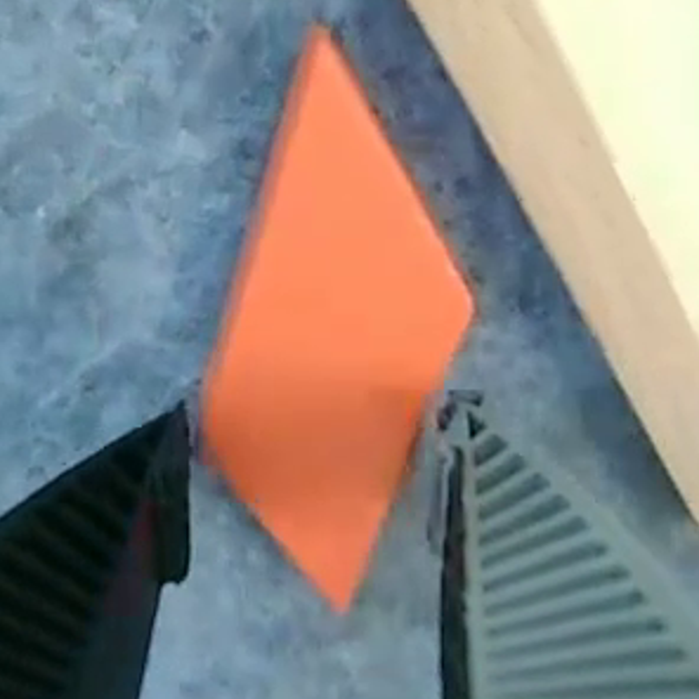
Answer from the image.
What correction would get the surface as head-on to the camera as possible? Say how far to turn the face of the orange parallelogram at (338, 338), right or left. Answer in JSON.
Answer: {"turn": "left", "degrees": 7}
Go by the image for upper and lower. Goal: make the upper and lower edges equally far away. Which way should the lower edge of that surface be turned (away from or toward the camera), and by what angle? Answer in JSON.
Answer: {"turn": "toward", "degrees": 33}
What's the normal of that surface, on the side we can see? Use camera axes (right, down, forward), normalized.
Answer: x=0.11, y=0.55, z=-0.83
